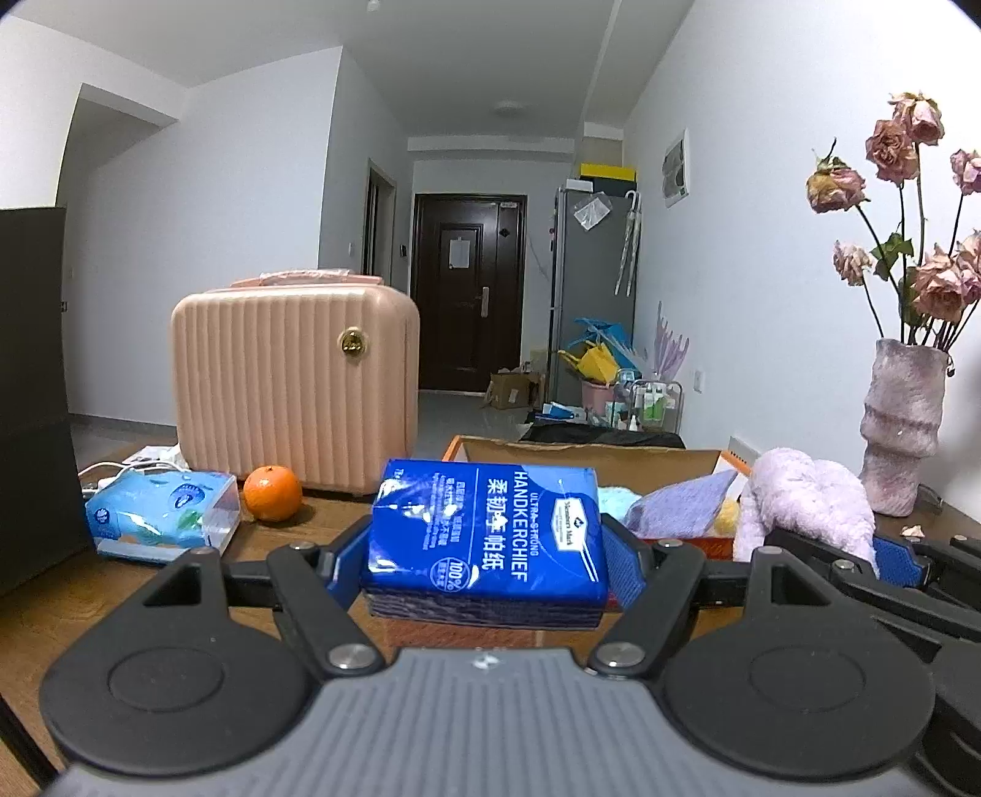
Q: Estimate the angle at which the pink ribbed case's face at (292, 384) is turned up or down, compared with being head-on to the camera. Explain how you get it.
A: Normal (right, down, forward): (-0.02, 0.20, -0.98)
Result: Down by 11 degrees
